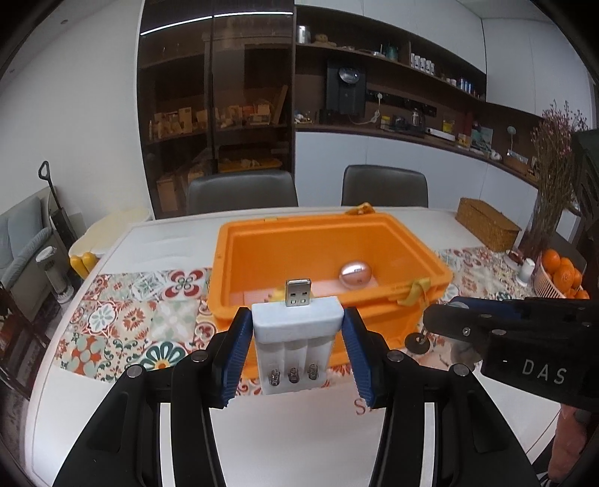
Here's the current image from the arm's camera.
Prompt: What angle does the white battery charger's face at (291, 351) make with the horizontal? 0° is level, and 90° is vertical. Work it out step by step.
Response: Normal (right, down, forward): [0.18, 0.43, -0.89]
Up: [0.02, -0.85, -0.53]
Result: 83 degrees.

